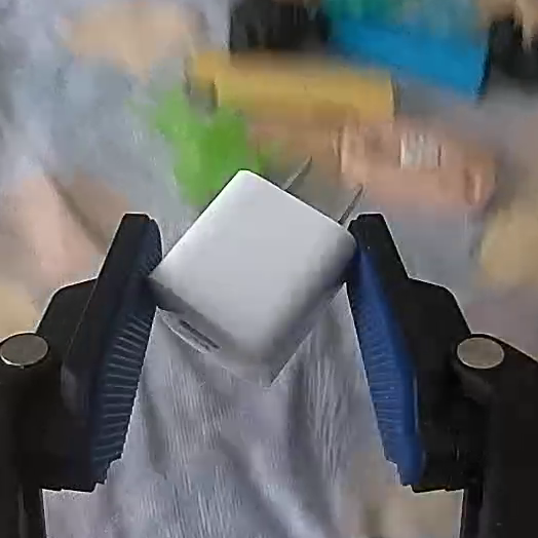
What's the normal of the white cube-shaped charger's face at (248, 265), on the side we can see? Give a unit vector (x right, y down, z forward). (0.04, -0.38, -0.92)
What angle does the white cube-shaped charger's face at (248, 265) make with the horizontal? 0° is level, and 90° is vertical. 10 deg
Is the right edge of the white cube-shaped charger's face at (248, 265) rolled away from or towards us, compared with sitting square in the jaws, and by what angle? 0 deg
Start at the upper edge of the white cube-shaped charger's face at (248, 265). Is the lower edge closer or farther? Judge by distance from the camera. Closer
